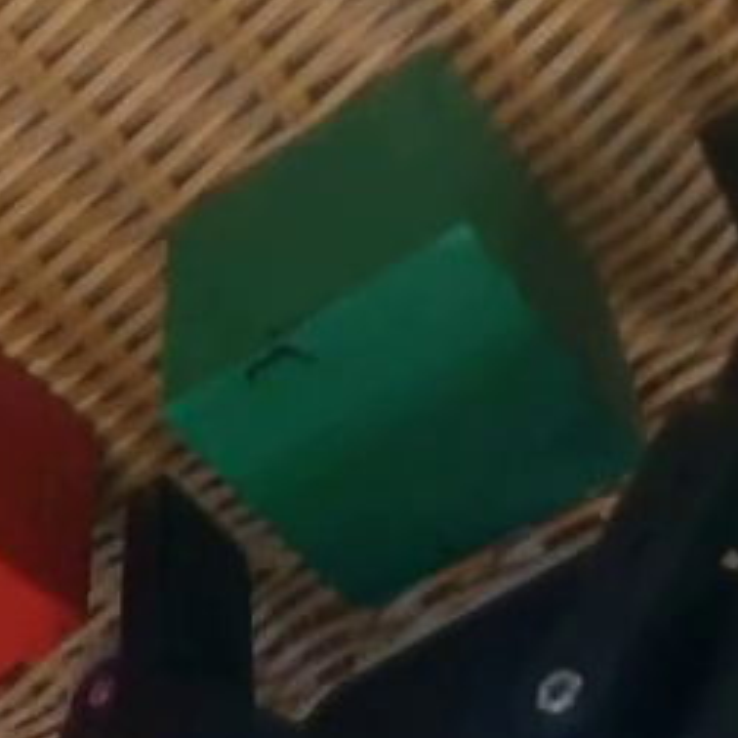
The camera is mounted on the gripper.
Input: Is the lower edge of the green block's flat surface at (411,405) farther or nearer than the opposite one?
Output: farther
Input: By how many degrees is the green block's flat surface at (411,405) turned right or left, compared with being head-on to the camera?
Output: 5° right
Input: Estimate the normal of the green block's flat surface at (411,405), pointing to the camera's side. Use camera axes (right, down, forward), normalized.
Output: (0.06, 0.57, -0.82)
